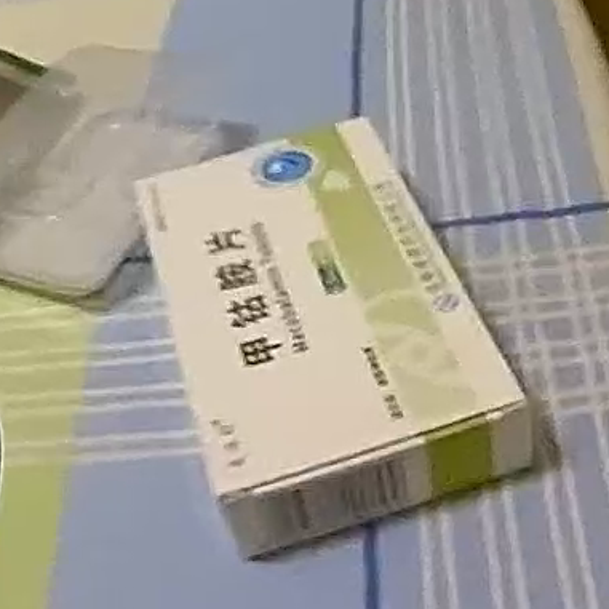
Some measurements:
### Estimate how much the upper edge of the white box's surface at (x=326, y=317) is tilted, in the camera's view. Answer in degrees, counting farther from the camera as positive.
45

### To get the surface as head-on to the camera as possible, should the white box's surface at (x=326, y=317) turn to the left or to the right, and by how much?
Turn it 12° right

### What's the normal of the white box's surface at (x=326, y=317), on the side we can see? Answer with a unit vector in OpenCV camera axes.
(-0.16, -0.71, -0.69)

